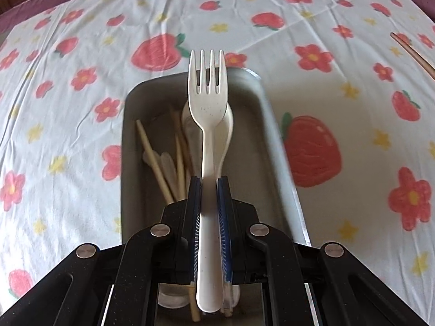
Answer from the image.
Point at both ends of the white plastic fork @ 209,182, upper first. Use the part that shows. 208,49 and 210,312
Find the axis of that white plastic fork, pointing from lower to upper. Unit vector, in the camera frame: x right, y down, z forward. (-0.02, -0.95, 0.32)
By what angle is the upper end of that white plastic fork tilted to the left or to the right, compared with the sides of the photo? 0 degrees.
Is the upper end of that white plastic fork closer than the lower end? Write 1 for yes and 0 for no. 0
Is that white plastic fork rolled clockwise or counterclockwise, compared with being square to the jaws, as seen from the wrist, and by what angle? 1 degree CCW.
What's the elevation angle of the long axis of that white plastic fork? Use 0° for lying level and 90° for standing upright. 5 degrees.
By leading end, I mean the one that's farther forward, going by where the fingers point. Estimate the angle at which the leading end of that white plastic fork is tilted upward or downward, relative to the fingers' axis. 47 degrees up.
